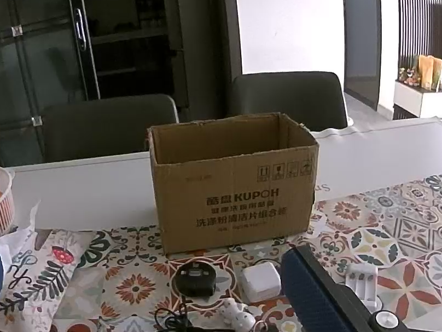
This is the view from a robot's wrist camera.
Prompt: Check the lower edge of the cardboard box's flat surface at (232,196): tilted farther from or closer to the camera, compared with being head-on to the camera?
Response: Farther from the camera

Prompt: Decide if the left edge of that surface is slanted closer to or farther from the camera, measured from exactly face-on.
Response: Closer to the camera

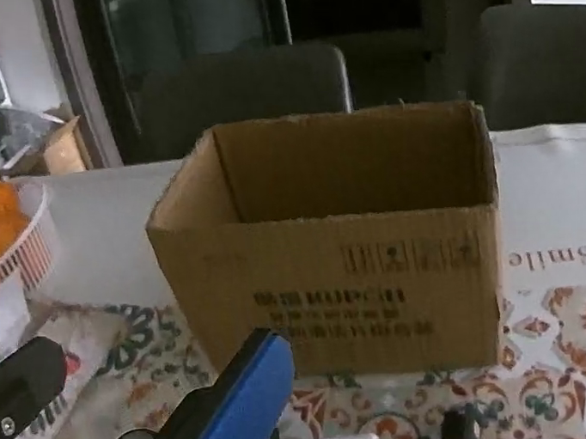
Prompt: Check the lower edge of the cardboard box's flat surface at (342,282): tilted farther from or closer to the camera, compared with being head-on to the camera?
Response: Farther from the camera

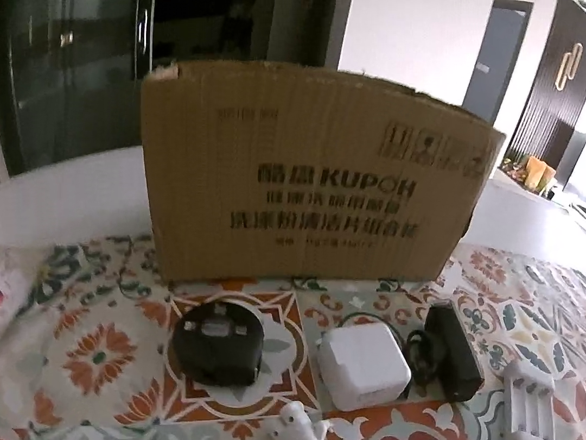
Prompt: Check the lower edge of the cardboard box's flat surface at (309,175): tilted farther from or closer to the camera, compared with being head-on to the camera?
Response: Farther from the camera

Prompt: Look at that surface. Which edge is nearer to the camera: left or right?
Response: The left edge

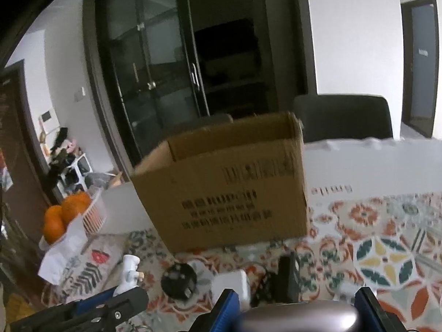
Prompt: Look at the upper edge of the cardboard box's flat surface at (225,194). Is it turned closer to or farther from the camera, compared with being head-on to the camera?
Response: Closer to the camera

